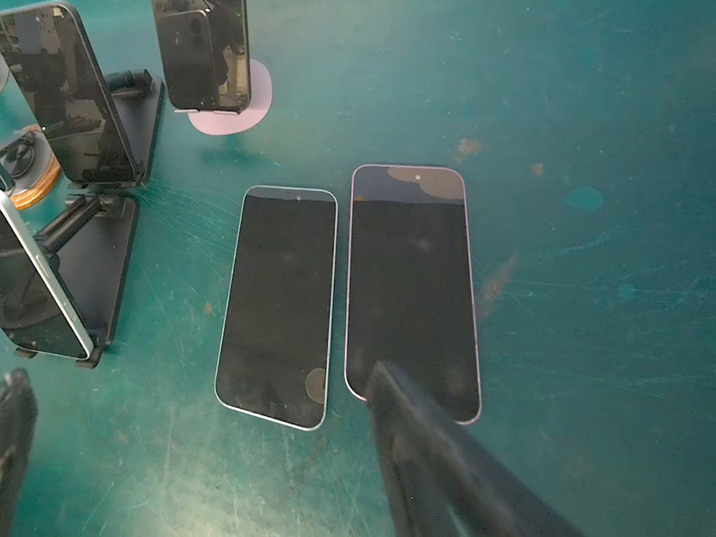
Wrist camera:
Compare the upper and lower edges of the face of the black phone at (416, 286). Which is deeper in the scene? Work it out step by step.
Normal (right, down, forward): [0.06, -0.27, -0.96]
Result: Upper
